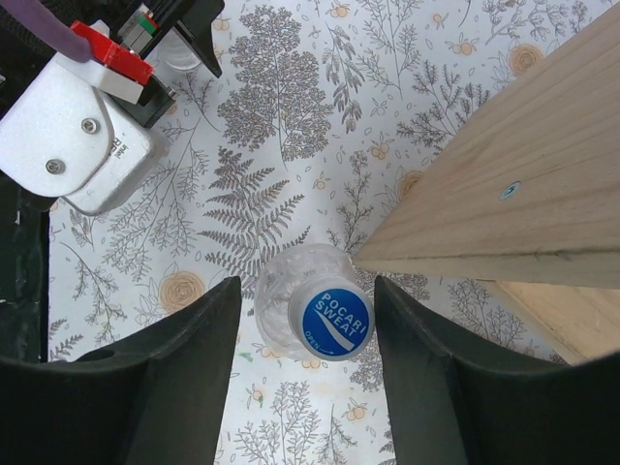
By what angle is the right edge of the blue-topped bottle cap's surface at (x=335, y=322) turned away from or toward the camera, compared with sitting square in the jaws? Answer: 6° away from the camera
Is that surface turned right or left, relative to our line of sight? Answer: right
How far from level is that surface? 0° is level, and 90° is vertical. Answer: 1°
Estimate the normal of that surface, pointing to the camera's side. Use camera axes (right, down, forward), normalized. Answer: x=0.09, y=-0.07, z=-0.99
